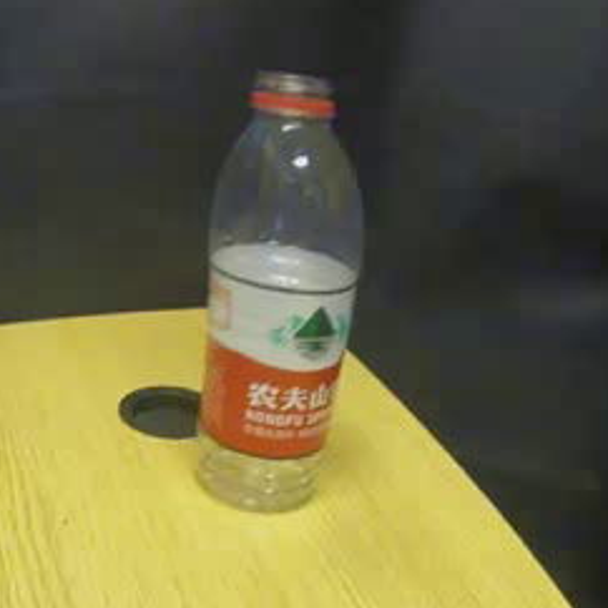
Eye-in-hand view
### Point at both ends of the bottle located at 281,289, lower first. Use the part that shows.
252,509 and 287,73

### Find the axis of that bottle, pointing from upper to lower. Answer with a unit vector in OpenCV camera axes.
(-0.13, 0.97, 0.20)

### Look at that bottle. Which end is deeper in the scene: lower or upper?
lower

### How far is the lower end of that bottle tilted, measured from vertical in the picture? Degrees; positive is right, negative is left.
-5

